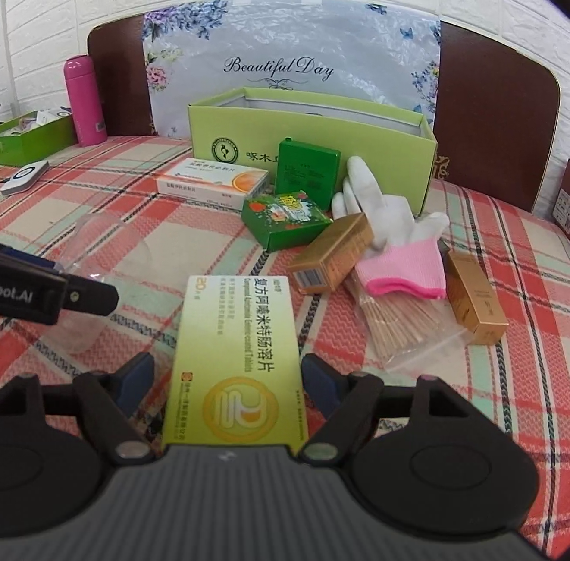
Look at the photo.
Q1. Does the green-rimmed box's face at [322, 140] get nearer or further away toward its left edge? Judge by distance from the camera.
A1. further away

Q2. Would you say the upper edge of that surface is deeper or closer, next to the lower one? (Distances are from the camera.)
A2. closer

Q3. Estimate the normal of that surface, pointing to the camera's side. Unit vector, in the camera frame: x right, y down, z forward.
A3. (-0.34, 0.63, -0.70)

